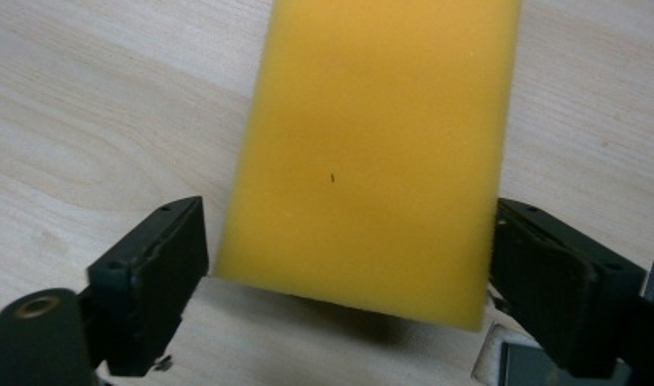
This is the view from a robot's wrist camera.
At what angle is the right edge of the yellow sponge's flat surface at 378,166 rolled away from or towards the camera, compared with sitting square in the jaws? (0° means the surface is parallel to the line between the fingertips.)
Towards by 3 degrees
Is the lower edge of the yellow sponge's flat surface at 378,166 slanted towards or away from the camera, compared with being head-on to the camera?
Towards
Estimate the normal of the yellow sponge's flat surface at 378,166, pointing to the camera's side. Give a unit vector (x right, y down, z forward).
x=0.00, y=-0.13, z=-0.99
